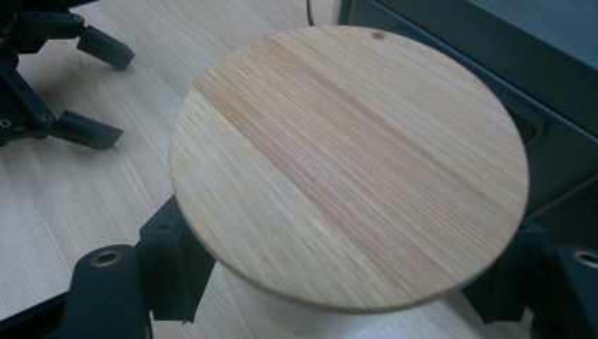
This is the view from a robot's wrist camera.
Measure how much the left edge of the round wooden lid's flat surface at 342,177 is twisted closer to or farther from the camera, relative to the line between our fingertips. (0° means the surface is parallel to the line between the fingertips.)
0 degrees.
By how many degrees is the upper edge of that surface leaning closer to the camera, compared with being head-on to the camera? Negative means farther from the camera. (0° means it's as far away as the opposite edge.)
-30
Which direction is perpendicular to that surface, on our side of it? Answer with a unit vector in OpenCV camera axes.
(0.00, -0.52, -0.85)
